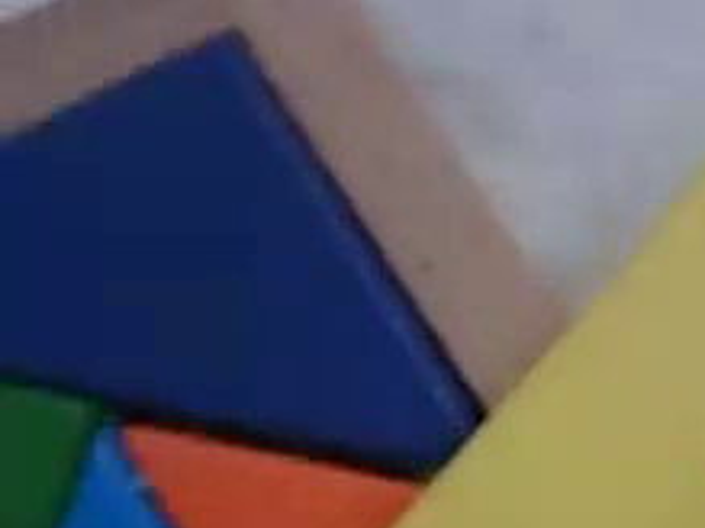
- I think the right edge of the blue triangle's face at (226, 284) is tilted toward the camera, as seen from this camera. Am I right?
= yes
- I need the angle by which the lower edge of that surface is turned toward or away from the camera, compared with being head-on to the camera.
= toward the camera by 6°
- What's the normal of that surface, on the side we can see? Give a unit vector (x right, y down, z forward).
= x=-0.25, y=-0.10, z=-0.96
